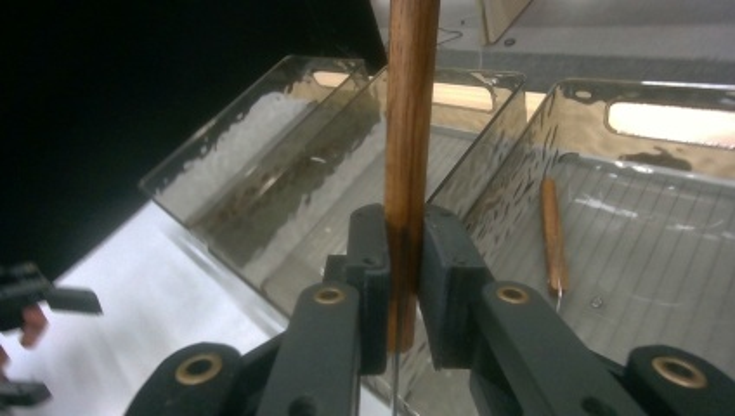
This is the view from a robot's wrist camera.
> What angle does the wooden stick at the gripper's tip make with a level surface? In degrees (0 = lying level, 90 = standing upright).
53 degrees.
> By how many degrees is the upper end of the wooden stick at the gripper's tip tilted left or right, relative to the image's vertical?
2 degrees right.
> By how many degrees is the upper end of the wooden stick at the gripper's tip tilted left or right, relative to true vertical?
28 degrees right.
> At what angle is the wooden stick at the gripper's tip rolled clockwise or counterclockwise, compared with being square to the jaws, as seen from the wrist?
0 degrees.
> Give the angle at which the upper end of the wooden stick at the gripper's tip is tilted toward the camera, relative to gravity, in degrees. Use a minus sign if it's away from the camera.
-28
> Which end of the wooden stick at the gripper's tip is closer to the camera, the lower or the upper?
The upper end.
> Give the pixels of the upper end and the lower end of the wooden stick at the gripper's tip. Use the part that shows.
(412, 0) and (401, 350)
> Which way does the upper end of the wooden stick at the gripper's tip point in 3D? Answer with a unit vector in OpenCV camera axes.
(0.00, -0.95, -0.30)
